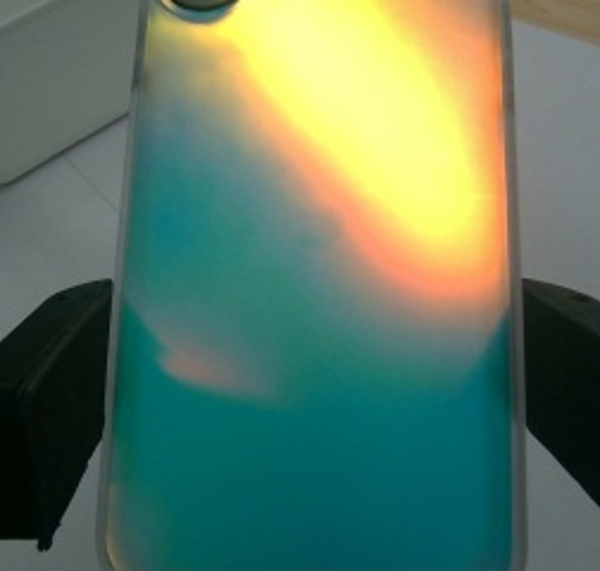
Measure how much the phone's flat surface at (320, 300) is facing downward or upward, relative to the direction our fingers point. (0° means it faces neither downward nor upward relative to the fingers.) up by 27°
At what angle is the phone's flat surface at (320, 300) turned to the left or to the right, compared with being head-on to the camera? right by 5°
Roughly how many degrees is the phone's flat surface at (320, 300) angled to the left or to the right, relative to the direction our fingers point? left by 2°
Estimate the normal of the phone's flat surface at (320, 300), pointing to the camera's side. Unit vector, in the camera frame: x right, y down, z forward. (0.05, -0.17, -0.99)
